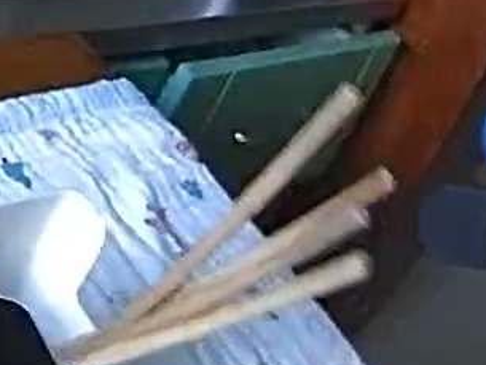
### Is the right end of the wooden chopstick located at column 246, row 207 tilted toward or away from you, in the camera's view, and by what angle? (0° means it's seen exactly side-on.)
25 degrees toward

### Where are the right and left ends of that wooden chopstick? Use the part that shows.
column 357, row 89 and column 127, row 318

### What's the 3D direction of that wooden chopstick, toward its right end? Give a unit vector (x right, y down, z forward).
[0.66, -0.64, -0.40]

